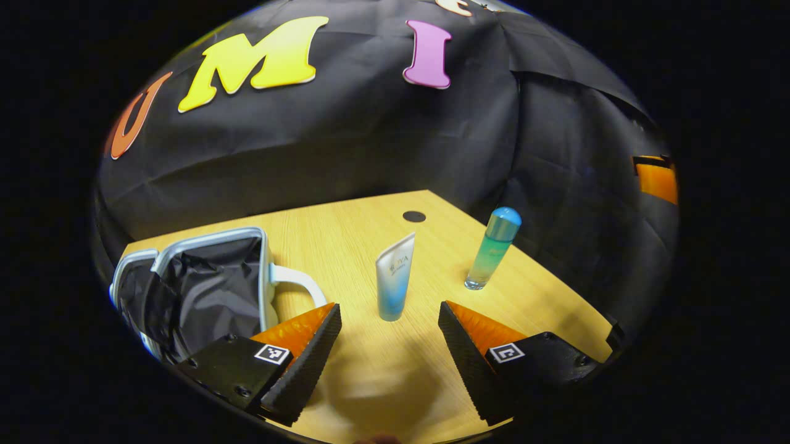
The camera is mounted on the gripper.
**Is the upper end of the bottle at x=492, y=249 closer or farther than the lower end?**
closer

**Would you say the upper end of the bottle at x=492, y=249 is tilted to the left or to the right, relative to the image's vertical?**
right

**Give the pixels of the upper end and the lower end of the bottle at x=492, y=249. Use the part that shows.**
x=510, y=207 and x=470, y=289

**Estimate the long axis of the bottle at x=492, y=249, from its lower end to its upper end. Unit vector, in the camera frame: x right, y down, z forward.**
[0.02, -0.83, -0.56]

